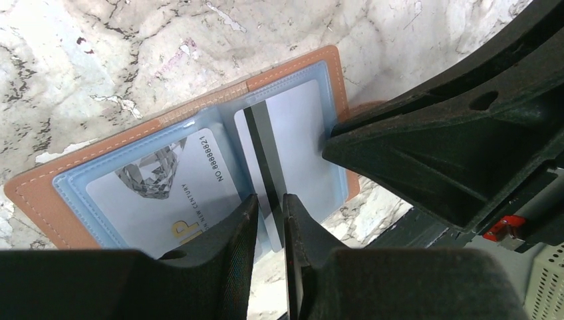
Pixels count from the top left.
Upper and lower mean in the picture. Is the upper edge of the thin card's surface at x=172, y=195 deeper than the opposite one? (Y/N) N
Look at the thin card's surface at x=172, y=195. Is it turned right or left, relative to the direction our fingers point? right
